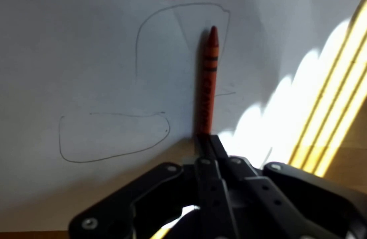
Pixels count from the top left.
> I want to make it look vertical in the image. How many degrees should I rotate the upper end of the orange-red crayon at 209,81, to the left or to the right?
Turn it 5 deg left.
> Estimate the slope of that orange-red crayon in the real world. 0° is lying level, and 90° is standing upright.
1 deg.
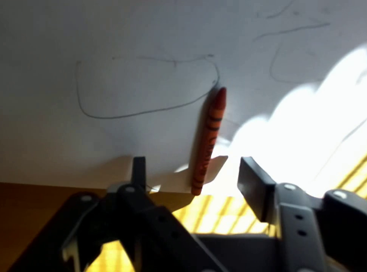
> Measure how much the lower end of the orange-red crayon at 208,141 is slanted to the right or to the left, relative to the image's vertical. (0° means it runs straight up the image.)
15 deg left.
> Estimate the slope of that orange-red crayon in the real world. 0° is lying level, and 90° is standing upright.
0 deg.
